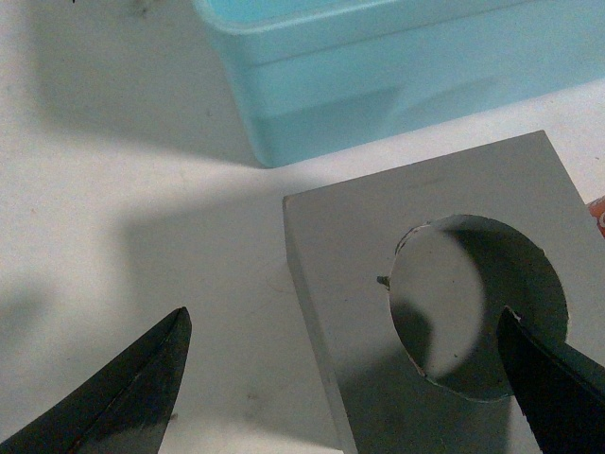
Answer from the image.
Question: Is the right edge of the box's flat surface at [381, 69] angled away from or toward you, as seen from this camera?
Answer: away from me

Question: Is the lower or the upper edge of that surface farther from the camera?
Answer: the lower edge

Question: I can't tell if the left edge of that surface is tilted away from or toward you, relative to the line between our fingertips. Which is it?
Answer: toward me

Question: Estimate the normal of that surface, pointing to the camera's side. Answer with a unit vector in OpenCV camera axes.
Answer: x=0.31, y=0.93, z=-0.21

